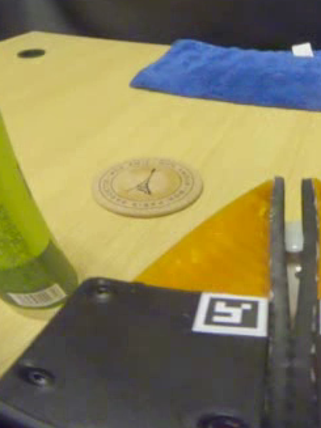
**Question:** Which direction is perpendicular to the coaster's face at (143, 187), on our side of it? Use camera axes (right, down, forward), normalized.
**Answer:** [-0.14, -0.75, -0.64]

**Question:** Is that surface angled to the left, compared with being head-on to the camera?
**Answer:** Yes

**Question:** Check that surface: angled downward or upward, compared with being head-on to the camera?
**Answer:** Up

